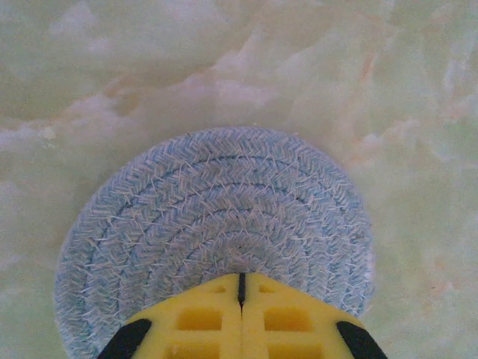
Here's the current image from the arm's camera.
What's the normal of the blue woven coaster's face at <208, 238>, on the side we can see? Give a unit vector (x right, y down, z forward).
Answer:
(0.19, 0.24, -0.95)
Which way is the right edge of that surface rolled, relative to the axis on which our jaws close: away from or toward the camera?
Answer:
away from the camera
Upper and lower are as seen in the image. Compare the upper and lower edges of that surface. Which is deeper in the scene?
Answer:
the lower edge
